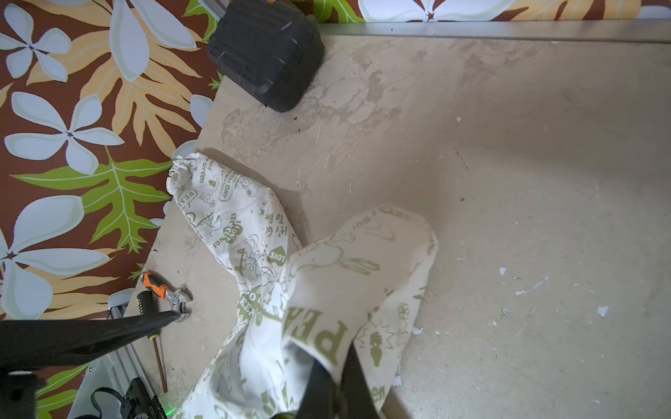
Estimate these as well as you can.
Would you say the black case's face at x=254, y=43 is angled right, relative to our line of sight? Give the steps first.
Normal (right, down, forward): x=-0.46, y=-0.19, z=-0.87
Result: no
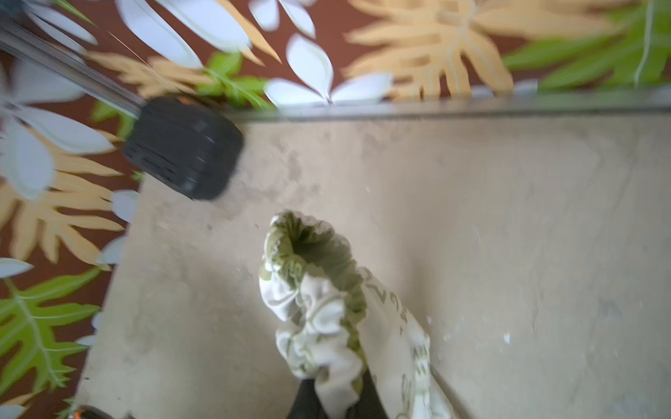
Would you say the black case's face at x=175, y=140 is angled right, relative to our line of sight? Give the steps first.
Normal (right, down, forward): x=-0.36, y=-0.21, z=-0.91
Result: no
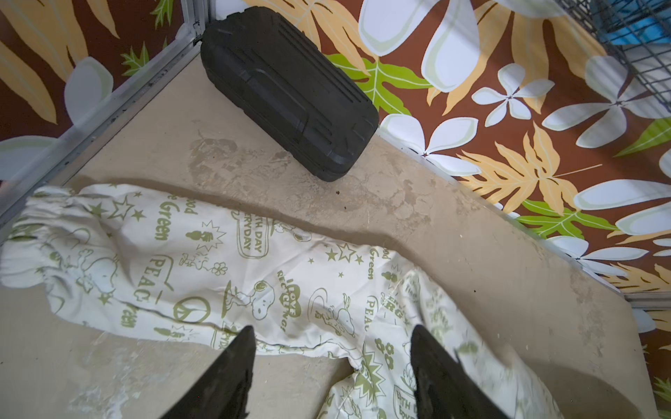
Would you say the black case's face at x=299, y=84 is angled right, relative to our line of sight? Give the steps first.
Normal (right, down, forward): x=0.39, y=-0.32, z=-0.87
Result: yes
